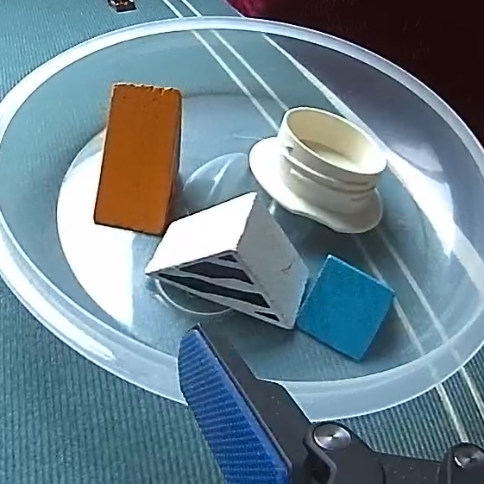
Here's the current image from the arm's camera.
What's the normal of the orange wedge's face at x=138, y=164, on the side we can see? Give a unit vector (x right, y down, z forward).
(0.04, 0.04, -1.00)
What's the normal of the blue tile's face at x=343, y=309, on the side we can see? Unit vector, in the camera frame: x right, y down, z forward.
(-0.20, -0.07, -0.98)
